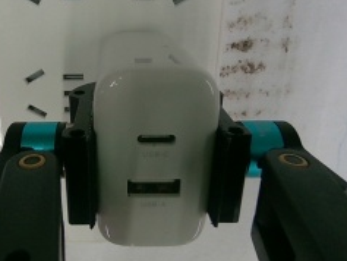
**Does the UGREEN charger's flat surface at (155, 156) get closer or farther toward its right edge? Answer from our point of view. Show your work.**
Normal (right, down, forward): [0.20, 0.40, -0.90]
Result: Farther

